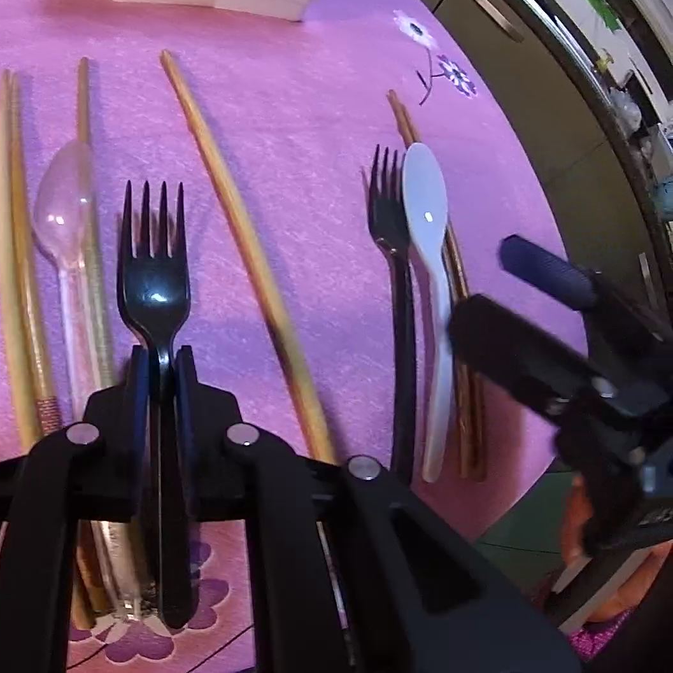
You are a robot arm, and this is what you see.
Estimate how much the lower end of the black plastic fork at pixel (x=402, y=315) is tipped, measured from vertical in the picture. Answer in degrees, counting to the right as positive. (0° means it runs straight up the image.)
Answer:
4
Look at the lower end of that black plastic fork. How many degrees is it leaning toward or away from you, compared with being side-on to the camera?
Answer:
Toward by 11 degrees.
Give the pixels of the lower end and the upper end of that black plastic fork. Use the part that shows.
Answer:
(x=400, y=485) and (x=374, y=146)
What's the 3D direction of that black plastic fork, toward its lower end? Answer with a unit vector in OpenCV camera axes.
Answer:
(0.05, 0.99, -0.13)
